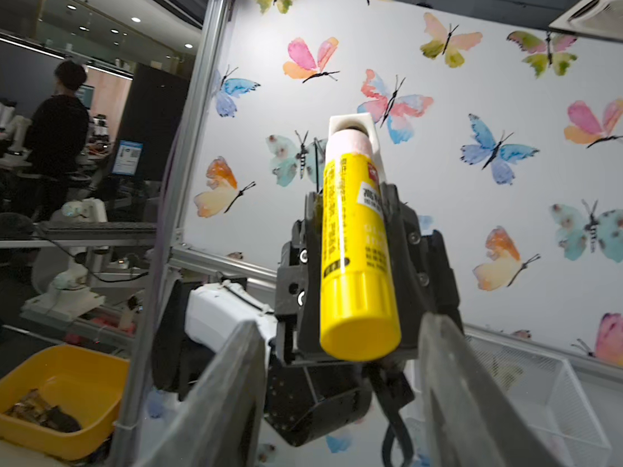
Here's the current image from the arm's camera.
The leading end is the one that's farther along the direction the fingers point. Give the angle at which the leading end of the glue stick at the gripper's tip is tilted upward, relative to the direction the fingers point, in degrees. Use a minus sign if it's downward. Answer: 11
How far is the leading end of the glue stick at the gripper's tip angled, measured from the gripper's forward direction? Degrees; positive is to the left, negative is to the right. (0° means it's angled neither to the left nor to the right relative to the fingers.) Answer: 2
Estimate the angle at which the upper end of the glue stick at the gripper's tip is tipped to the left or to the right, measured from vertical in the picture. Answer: 4 degrees to the left
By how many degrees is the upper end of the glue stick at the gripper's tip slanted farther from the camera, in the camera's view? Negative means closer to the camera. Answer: 41
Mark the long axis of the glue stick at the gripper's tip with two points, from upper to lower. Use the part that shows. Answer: <346, 128> and <364, 361>
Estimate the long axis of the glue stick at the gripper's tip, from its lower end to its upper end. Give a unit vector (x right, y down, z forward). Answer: x=0.02, y=-0.78, z=0.62
